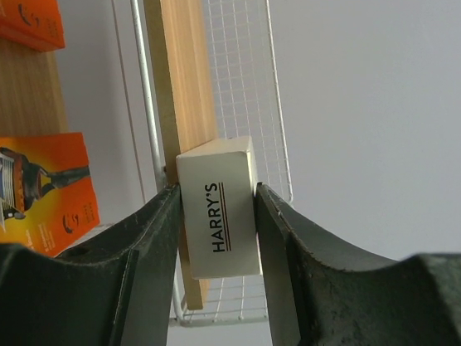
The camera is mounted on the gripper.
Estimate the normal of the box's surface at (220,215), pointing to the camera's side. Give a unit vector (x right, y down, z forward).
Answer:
[-0.14, 0.18, -0.97]
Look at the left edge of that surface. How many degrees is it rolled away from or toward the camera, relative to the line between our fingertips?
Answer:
10 deg away
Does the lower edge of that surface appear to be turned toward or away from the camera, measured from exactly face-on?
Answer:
away
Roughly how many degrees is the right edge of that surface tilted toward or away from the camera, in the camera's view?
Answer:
10 deg toward
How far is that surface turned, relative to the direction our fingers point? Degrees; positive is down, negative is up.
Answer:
-43
